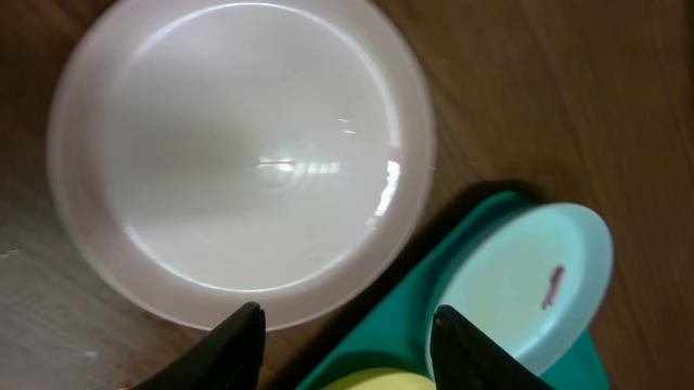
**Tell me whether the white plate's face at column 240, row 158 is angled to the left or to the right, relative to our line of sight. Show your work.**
Normal (right, down, forward): [0.42, 0.25, -0.87]
Result: right

